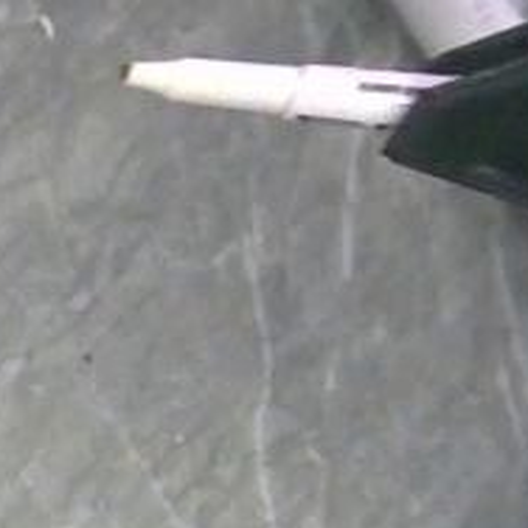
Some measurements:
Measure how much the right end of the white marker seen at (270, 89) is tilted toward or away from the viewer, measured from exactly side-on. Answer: 3 degrees away from the viewer
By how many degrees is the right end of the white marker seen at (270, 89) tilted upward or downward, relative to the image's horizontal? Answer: 6 degrees downward
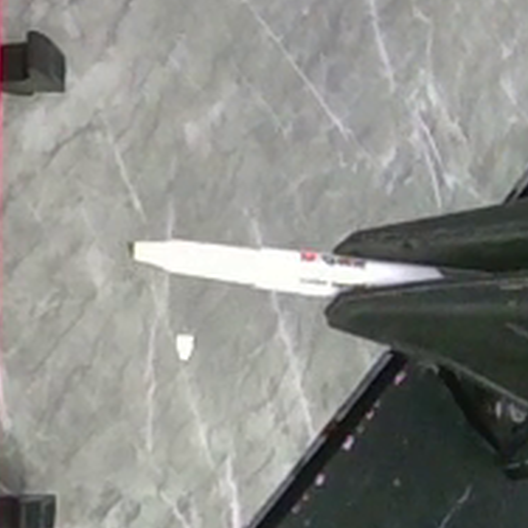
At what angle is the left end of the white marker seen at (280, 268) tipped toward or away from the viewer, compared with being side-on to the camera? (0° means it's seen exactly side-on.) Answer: 3 degrees toward the viewer
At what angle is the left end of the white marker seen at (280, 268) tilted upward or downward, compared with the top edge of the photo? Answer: 5 degrees upward
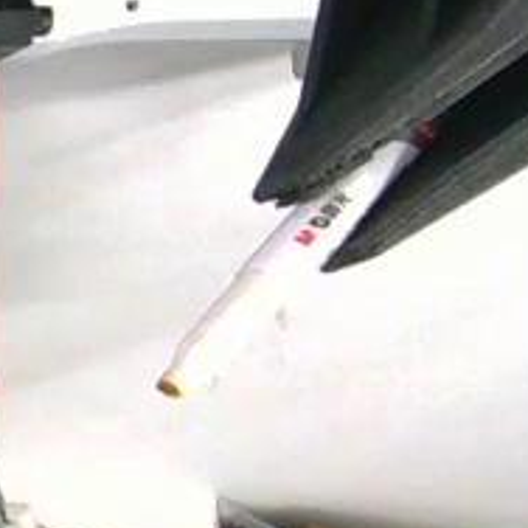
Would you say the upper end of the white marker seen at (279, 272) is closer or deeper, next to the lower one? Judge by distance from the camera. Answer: deeper
